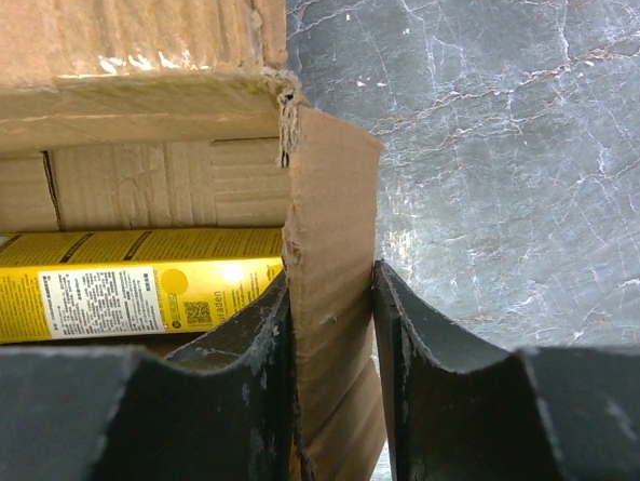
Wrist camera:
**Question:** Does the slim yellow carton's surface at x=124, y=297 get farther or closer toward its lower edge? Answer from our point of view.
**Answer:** Farther

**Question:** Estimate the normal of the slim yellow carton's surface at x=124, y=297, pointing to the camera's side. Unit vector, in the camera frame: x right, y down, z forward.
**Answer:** x=-0.06, y=0.25, z=-0.97

